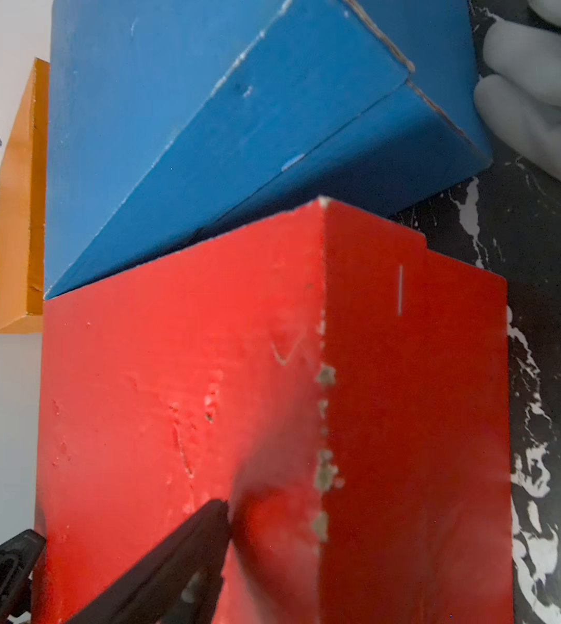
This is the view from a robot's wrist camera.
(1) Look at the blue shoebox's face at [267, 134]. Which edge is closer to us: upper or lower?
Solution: The upper edge
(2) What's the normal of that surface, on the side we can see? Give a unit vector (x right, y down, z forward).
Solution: (0.09, 0.98, -0.19)
